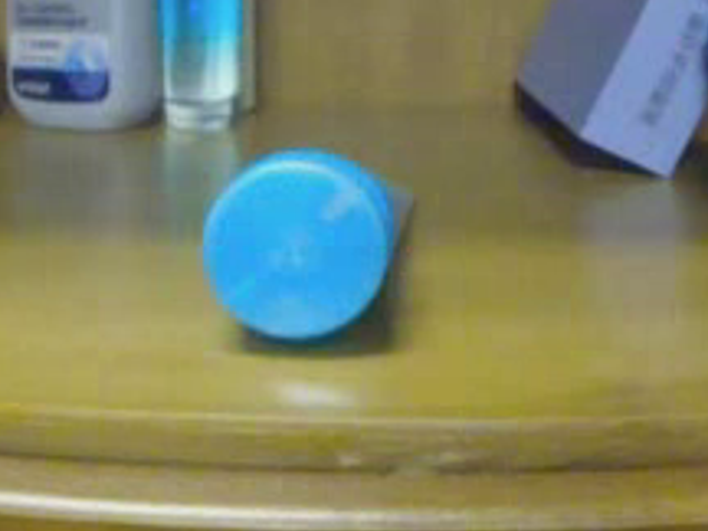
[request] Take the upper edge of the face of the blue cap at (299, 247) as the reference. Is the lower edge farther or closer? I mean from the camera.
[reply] Farther.
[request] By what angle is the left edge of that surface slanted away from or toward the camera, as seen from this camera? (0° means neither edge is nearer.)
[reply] Away by 5 deg.
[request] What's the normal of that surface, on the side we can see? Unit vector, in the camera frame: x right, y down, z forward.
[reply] x=-0.04, y=0.22, z=-0.97
